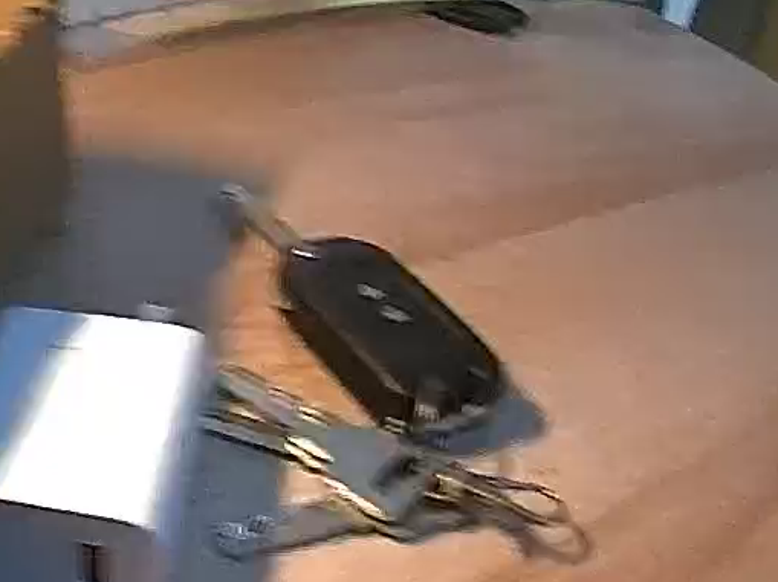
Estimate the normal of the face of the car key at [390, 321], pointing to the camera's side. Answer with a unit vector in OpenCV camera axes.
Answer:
(0.15, -0.83, -0.53)
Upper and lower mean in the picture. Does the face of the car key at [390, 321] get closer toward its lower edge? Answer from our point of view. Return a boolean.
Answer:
true
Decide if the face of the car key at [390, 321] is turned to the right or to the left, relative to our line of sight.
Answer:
to the right
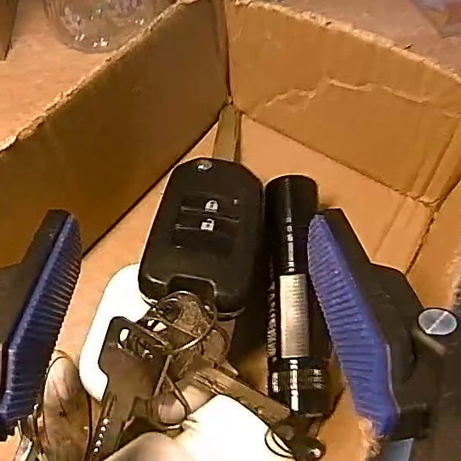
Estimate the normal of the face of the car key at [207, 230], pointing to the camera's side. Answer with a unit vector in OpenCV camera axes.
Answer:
(0.11, -0.67, -0.73)
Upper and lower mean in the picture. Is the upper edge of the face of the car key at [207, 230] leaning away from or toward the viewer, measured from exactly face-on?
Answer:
away from the viewer
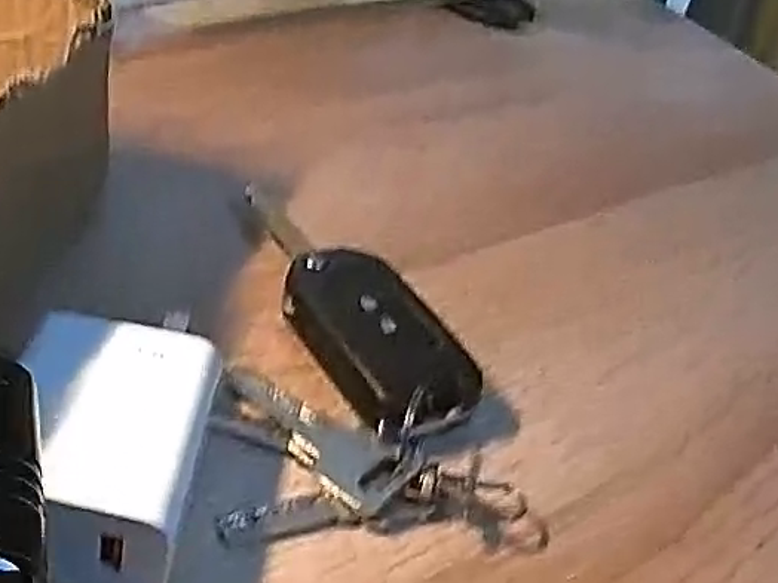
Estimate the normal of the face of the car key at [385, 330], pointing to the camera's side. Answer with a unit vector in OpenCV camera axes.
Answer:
(0.19, -0.79, -0.58)
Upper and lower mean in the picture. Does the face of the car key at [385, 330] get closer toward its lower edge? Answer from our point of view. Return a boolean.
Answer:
true
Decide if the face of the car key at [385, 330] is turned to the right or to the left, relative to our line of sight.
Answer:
to the right
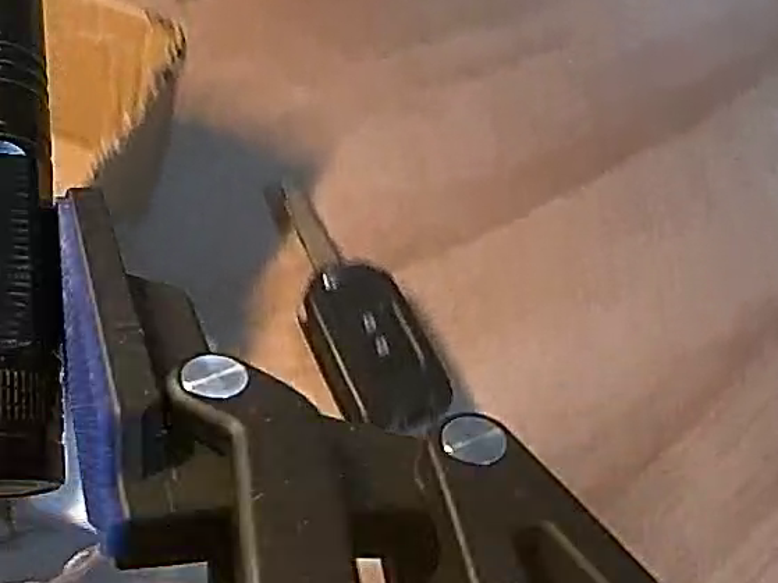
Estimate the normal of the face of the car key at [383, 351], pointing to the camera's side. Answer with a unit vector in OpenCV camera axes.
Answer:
(0.27, -0.59, -0.76)
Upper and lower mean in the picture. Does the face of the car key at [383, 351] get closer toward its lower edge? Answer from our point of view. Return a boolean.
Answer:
true
